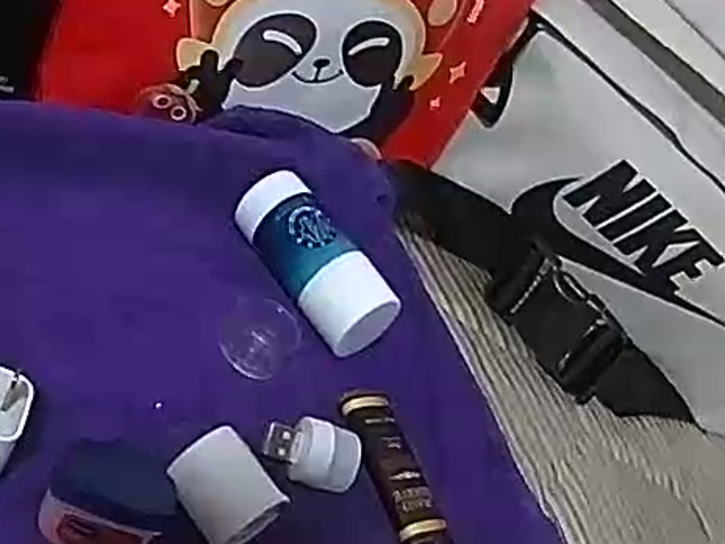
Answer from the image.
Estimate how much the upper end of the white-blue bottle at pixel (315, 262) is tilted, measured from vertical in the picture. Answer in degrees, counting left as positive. 38
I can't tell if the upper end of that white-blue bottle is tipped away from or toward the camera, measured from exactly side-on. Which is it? Away
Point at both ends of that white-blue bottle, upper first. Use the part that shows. (252, 185) and (375, 341)
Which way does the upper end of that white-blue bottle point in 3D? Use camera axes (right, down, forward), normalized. [-0.60, -0.73, 0.34]
